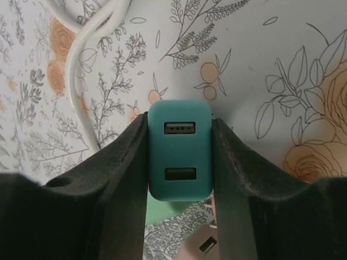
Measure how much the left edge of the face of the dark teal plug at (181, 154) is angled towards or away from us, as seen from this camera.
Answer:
0°
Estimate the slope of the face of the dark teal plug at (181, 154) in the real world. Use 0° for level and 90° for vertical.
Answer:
47°
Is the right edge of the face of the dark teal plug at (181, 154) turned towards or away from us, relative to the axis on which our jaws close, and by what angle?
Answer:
away from us by 1°
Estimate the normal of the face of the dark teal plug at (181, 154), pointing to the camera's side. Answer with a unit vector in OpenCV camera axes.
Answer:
[-0.02, 0.05, -1.00]
